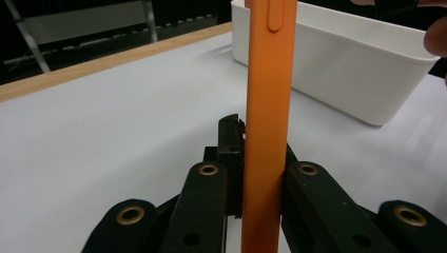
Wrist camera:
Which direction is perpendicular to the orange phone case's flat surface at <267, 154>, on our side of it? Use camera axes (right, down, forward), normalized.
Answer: [-0.01, 0.20, -0.98]
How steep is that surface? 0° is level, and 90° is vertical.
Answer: 60°.
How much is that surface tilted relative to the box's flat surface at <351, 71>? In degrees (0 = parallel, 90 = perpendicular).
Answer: 53°.
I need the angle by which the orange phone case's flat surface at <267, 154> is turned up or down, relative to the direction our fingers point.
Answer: Up by 6°.
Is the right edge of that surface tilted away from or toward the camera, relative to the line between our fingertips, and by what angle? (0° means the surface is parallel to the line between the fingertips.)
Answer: 0°.
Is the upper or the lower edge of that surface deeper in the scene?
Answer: Lower.
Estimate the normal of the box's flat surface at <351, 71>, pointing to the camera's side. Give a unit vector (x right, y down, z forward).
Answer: [-0.70, 0.50, -0.51]
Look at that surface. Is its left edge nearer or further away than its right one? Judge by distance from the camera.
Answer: Further away.
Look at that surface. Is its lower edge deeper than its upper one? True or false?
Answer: True.
